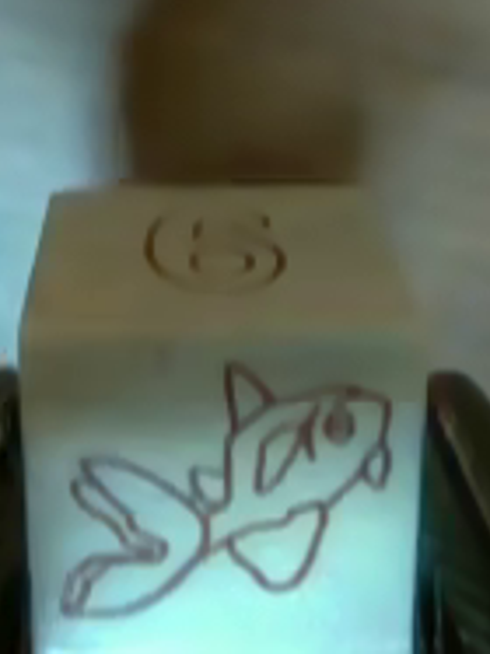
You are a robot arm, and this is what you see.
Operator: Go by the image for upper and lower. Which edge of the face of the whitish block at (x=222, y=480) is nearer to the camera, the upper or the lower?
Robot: Upper.
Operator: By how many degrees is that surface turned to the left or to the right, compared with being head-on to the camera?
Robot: Right by 4 degrees.
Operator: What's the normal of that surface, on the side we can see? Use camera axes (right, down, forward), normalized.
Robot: x=0.08, y=0.31, z=-0.95
